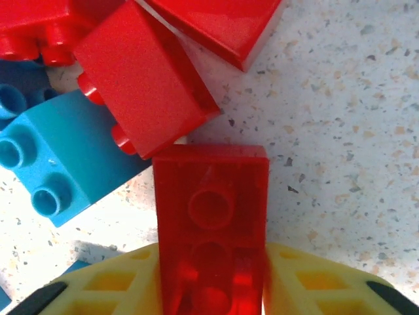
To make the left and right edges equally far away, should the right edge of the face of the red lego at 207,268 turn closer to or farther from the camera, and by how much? Turn it 6° farther from the camera.
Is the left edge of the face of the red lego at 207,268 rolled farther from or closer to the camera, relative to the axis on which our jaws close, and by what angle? 4° farther from the camera.
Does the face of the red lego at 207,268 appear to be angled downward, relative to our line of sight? Yes.
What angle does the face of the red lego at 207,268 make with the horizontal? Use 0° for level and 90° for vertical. 5°.
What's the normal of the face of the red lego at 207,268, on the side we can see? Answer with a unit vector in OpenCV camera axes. (-0.07, 0.19, -0.98)
